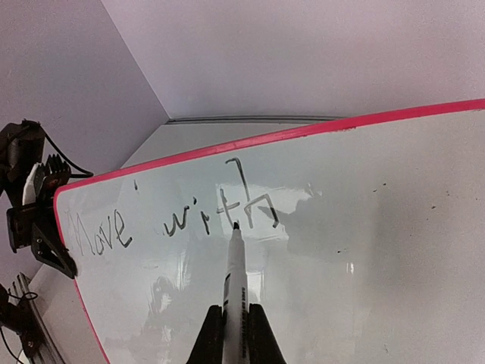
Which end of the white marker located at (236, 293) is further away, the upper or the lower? the upper end
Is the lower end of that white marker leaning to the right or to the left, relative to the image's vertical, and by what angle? 2 degrees to the left
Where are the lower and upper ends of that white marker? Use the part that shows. (233, 363) and (238, 223)
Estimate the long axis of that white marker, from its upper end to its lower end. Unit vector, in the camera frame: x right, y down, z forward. (0.00, 0.32, -0.95)
